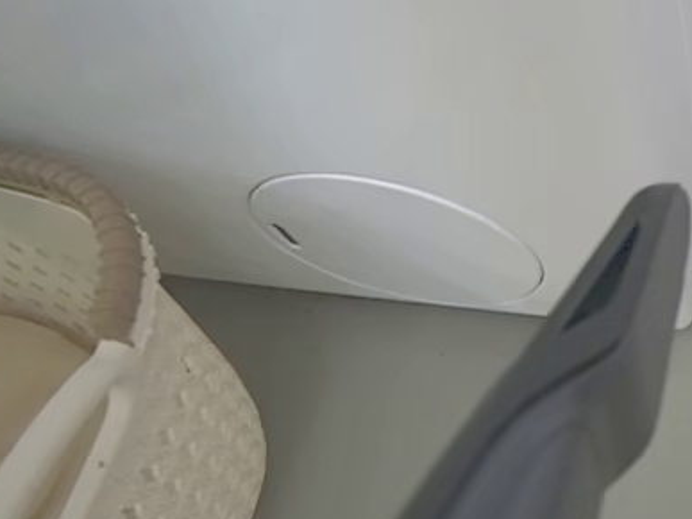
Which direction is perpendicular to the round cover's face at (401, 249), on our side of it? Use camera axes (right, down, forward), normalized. [-0.33, 0.87, -0.37]
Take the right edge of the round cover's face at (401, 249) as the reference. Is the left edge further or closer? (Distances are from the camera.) Further.
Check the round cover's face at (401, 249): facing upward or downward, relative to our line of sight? Down.
